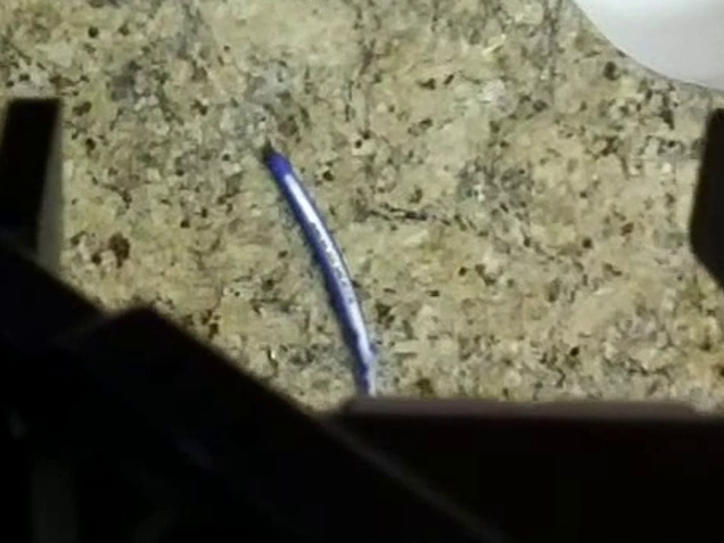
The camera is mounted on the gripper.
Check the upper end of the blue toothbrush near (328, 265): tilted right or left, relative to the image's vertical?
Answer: left
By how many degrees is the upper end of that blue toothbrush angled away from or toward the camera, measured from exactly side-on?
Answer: 35° toward
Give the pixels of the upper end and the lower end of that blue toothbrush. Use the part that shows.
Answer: (277, 146) and (381, 391)
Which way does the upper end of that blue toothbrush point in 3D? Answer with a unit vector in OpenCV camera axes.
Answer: (-0.30, -0.76, -0.58)
